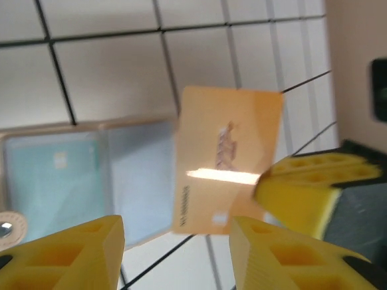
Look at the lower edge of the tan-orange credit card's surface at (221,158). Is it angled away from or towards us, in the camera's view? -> Away.
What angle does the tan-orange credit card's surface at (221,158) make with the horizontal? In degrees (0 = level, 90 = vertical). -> 36°.
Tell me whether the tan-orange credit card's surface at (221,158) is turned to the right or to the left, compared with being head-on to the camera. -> Right.
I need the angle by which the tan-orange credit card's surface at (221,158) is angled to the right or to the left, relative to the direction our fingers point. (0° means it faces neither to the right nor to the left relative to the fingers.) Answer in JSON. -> {"direction": "right", "degrees": 6}
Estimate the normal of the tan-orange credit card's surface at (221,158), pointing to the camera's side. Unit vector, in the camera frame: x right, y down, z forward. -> [0.18, 0.29, -0.94]
